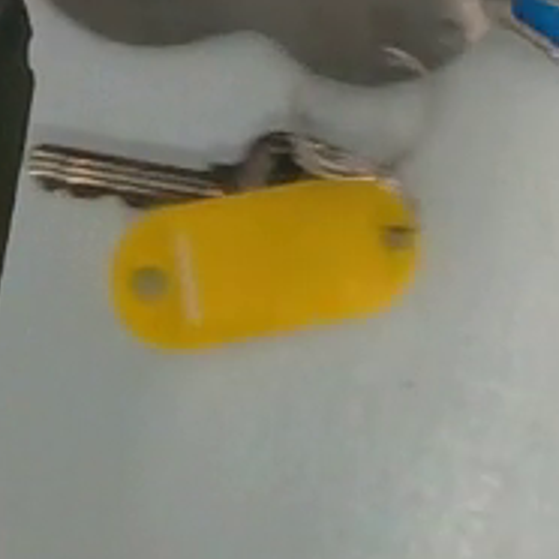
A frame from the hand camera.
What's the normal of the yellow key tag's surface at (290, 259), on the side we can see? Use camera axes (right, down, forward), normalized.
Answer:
x=0.05, y=0.17, z=-0.98
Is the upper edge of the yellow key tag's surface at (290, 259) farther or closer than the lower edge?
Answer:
closer
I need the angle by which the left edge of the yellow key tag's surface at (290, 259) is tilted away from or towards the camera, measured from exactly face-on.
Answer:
towards the camera by 4 degrees
